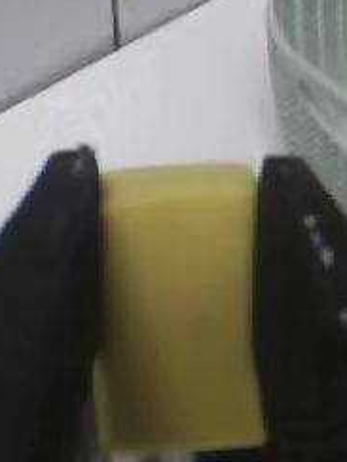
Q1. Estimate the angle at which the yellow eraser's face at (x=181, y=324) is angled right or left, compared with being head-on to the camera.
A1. 7 deg right

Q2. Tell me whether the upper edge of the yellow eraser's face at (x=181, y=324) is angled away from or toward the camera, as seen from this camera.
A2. Toward

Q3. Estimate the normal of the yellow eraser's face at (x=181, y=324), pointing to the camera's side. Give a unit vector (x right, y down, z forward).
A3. (0.11, 0.26, -0.96)

